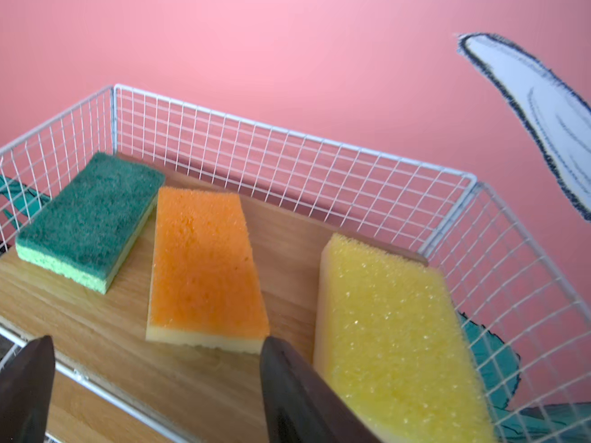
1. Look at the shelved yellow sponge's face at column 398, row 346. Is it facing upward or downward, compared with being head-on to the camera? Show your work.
Normal (right, down, forward): (0.30, -0.74, -0.60)
Result: upward
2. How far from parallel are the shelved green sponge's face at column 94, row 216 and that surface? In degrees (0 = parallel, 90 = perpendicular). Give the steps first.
Normal (right, down, forward): (0.35, -0.72, -0.61)
Other normal: (0.30, -0.74, -0.60)
Result: 3°
